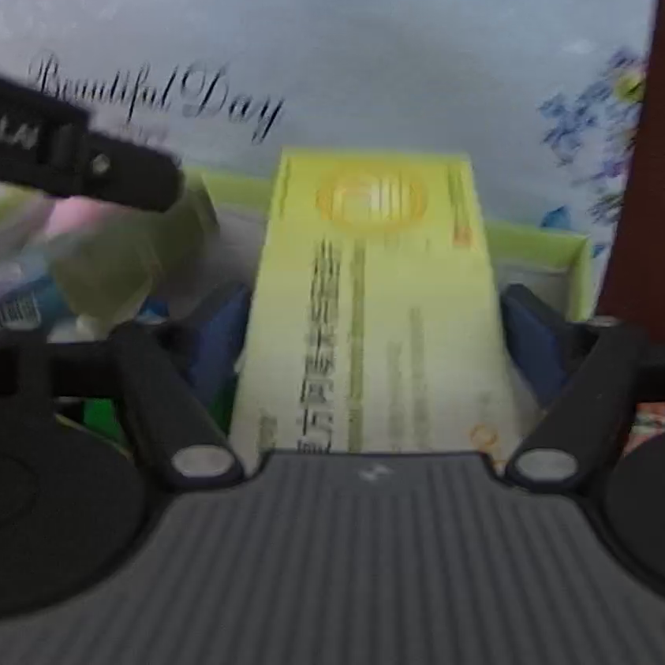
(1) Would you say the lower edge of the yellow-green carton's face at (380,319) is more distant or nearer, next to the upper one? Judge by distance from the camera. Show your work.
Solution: Normal (right, down, forward): x=-0.04, y=-0.50, z=-0.87
Result: Nearer.
